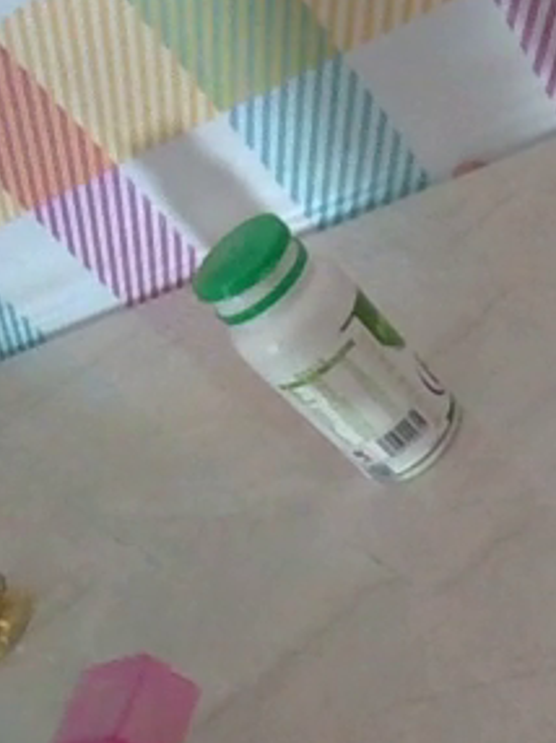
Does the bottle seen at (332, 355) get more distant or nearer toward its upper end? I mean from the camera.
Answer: nearer
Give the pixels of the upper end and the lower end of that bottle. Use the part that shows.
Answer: (221, 240) and (435, 461)
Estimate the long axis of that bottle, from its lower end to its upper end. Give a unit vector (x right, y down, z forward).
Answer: [-0.66, -0.65, -0.37]
